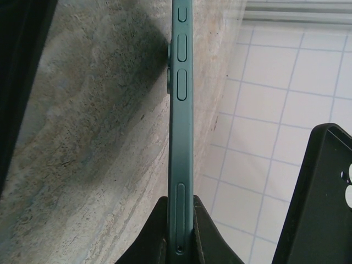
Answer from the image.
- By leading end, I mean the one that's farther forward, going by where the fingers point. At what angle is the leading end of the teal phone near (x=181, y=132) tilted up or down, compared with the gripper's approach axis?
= Up by 49°
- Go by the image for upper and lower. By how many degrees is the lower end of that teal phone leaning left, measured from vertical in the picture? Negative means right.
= 0
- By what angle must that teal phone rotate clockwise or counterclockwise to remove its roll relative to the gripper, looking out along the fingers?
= Turn it counterclockwise by 2°
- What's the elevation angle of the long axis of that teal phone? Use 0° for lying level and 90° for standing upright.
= 16°
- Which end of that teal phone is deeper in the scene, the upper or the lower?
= Upper
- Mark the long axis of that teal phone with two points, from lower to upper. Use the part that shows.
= (x=180, y=263) and (x=182, y=0)
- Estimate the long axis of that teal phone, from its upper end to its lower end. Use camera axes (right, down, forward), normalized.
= [-0.01, 0.97, -0.23]
